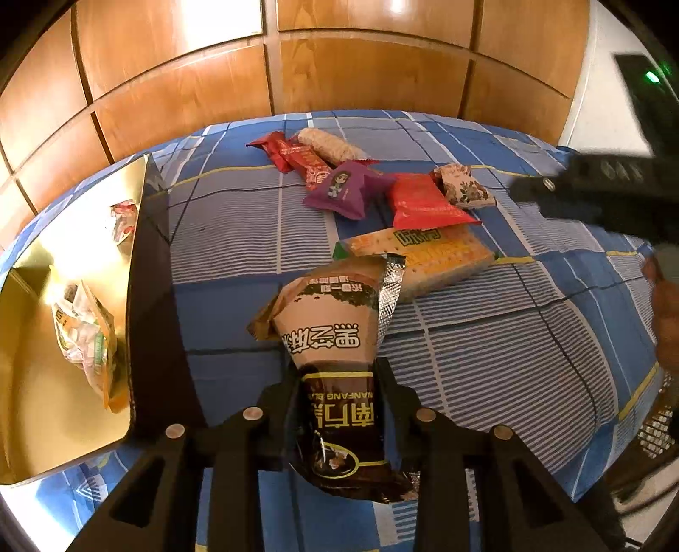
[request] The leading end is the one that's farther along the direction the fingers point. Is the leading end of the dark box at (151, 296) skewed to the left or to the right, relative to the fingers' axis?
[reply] Left
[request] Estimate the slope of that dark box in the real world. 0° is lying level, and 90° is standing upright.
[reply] 1°
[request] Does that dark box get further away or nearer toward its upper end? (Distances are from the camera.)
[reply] Further away
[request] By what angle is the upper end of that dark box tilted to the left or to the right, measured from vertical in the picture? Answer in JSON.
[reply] {"direction": "left", "degrees": 2}
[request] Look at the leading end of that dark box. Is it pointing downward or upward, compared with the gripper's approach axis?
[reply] Up
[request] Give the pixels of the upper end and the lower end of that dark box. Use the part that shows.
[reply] (164, 155) and (174, 437)
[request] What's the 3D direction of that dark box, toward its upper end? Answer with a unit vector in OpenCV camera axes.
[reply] [-0.48, -0.68, 0.56]
